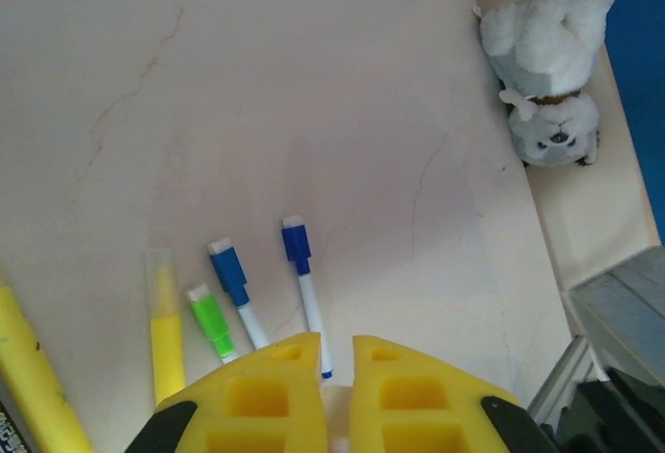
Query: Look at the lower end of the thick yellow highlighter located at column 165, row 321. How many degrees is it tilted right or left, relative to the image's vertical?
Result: 5 degrees right
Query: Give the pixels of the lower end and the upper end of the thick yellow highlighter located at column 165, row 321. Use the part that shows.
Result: column 172, row 400 and column 158, row 248
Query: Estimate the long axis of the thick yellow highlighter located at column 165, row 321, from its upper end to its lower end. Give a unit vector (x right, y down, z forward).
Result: x=0.19, y=0.96, z=-0.20
